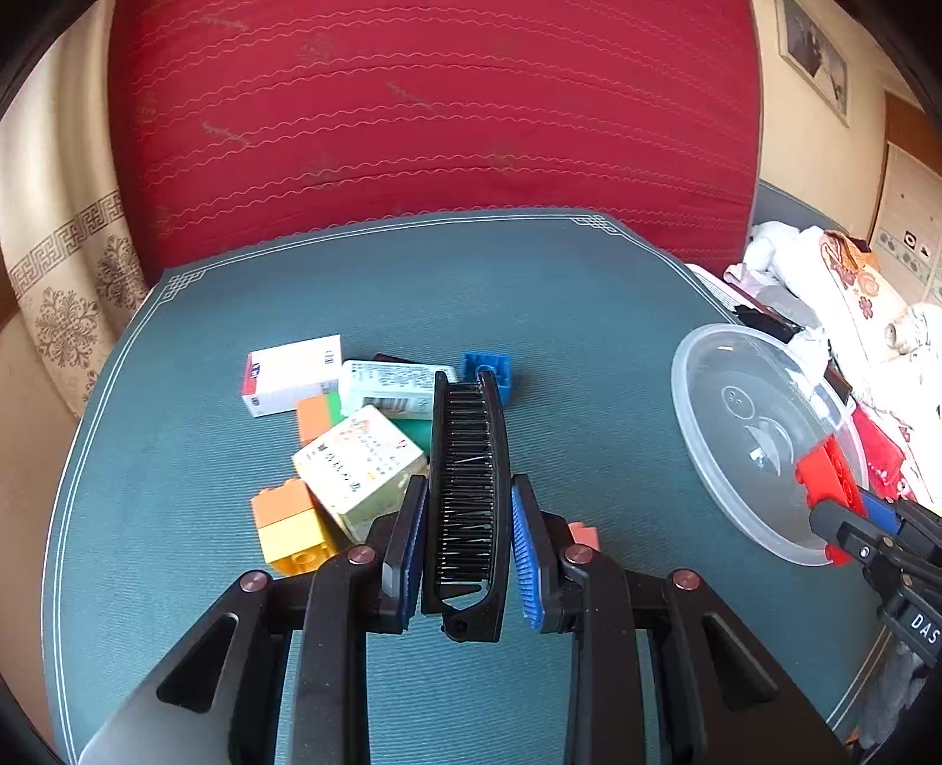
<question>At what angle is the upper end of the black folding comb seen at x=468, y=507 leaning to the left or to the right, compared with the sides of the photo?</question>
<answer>1° right</answer>
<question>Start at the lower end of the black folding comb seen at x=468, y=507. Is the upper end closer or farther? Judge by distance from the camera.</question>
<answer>Farther</answer>
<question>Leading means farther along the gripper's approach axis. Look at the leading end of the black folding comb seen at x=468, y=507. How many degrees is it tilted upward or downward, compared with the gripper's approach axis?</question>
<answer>38° up</answer>
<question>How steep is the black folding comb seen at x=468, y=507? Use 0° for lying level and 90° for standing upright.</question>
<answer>7°</answer>
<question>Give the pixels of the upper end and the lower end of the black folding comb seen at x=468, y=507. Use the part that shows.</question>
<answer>x=470, y=371 and x=466, y=642</answer>
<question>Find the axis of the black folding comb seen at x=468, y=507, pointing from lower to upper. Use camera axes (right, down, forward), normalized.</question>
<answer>[0.01, -0.79, 0.62]</answer>
